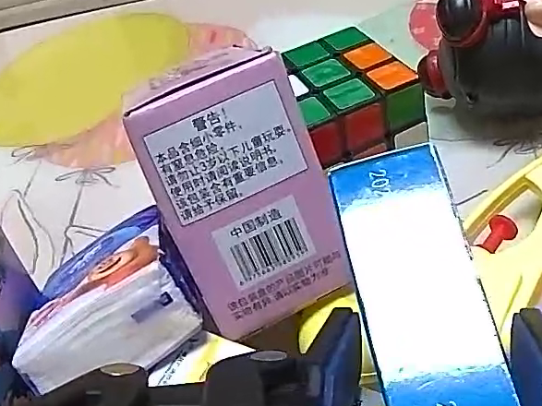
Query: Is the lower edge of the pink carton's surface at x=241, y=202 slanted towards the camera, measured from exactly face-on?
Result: No.
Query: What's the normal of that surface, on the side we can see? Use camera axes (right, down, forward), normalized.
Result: (0.21, 0.29, -0.93)
